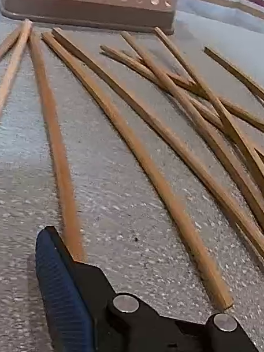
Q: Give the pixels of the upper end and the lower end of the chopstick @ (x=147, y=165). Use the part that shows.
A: (x=46, y=32) and (x=228, y=308)
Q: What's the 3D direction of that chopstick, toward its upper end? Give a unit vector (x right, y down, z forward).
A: [-0.45, -0.70, 0.54]
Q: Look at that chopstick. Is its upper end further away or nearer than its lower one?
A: Further away
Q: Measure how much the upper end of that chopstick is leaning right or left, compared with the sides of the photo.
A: 33 degrees left
